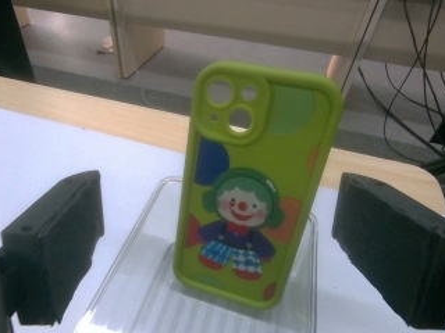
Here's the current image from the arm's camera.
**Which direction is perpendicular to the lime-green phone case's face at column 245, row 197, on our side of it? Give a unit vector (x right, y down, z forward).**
x=-0.18, y=0.36, z=-0.92

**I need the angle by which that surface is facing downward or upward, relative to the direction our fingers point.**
down by 4 degrees

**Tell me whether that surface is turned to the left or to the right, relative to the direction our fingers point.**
left

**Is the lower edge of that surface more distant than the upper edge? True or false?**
true

